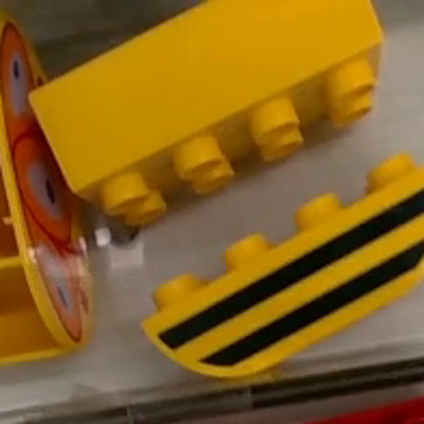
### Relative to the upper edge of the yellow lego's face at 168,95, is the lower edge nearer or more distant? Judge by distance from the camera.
nearer

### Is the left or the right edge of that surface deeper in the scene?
the left edge

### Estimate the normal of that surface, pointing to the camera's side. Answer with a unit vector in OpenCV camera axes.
x=-0.15, y=-0.11, z=-0.98

